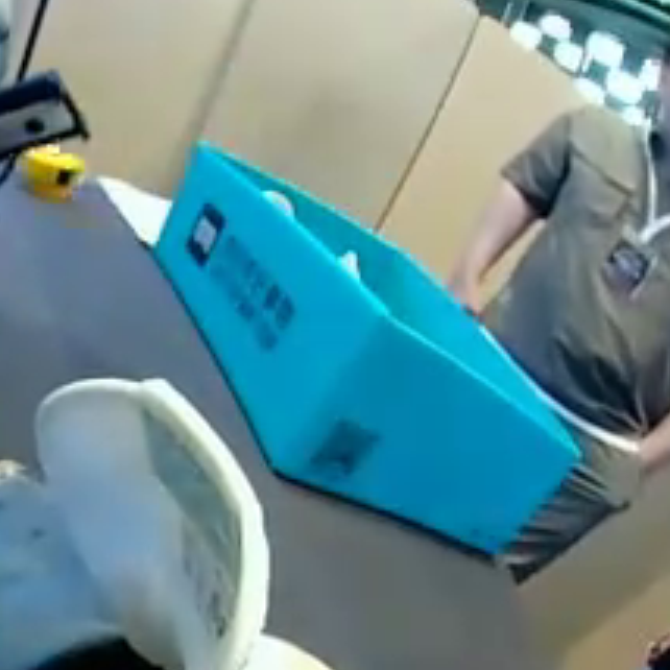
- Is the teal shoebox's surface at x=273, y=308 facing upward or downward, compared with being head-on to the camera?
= up
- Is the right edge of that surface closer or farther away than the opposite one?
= closer
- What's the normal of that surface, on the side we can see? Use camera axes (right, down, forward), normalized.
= x=-0.71, y=-0.31, z=-0.63
